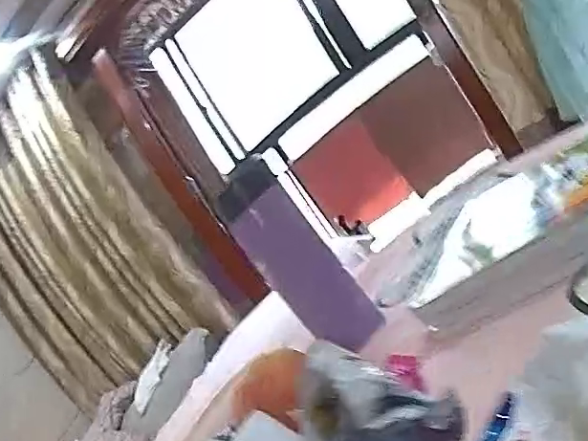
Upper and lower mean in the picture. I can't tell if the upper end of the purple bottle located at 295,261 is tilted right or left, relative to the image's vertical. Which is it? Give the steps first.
Ends: upper 231,174; lower 365,346
Result: left
